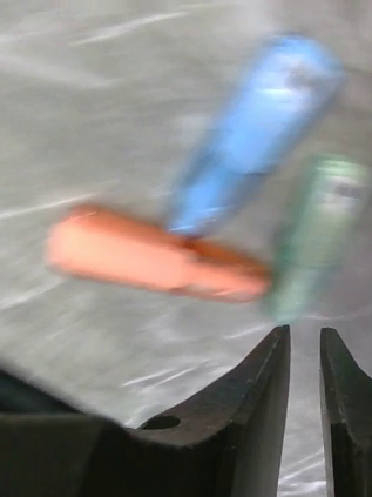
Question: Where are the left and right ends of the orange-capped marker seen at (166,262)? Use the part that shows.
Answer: (49,234) and (268,286)

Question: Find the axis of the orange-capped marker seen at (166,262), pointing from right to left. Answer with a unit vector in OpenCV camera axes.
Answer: (-0.93, -0.24, -0.28)

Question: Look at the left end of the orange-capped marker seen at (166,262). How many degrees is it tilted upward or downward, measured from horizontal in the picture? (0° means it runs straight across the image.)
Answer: 13 degrees upward

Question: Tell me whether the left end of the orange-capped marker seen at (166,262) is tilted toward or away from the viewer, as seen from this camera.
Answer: toward the viewer

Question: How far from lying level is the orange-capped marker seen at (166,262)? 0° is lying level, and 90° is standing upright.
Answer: 2 degrees

